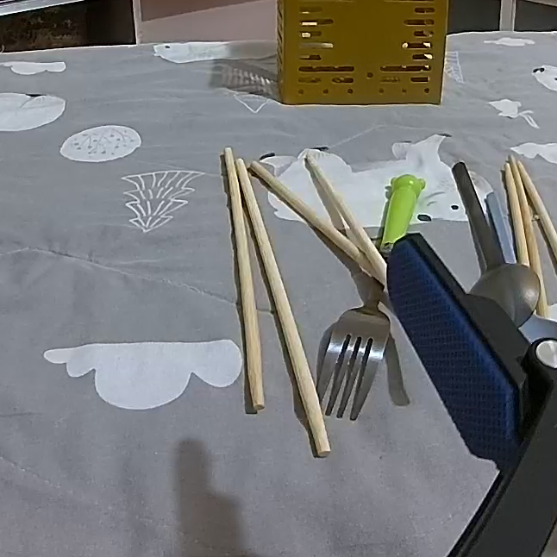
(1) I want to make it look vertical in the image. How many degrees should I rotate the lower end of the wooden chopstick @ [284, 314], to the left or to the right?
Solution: turn it 16 degrees to the left
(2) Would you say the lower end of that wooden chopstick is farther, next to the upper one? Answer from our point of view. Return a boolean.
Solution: false
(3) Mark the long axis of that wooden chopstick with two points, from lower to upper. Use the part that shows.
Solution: [325, 456] and [240, 170]
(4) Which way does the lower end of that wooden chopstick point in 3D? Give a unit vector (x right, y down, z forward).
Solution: x=0.21, y=0.64, z=-0.74
